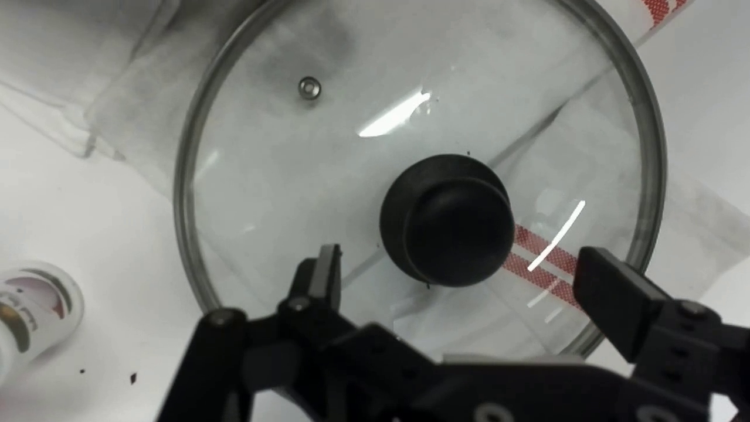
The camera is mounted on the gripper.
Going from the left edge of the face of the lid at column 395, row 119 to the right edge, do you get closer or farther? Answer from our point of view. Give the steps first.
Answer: Normal (right, down, forward): x=0.09, y=0.19, z=-0.98
Result: Farther
